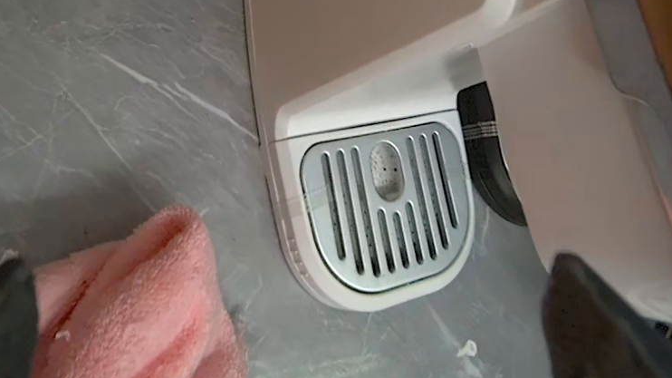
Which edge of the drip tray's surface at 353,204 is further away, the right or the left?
the right edge
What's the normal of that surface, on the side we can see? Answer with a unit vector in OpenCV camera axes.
(0.51, -0.06, -0.86)
